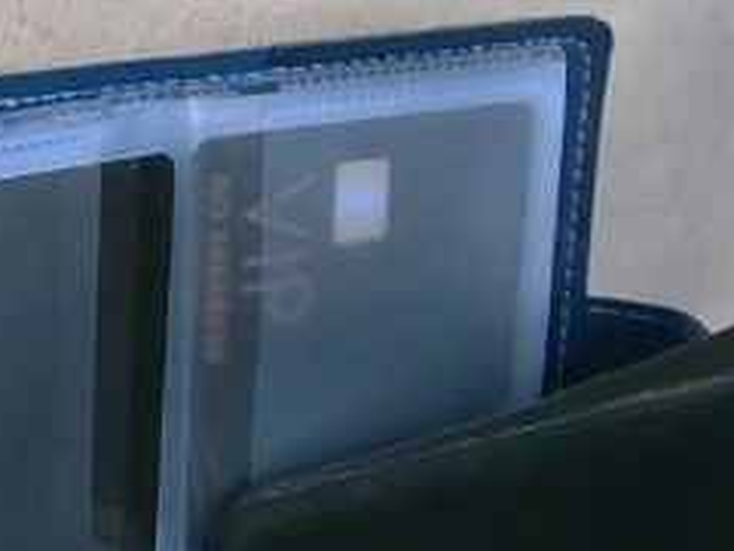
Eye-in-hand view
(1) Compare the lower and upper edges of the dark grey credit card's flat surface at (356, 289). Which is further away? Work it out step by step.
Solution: Normal (right, down, forward): (0.71, 0.20, -0.68)
Result: lower
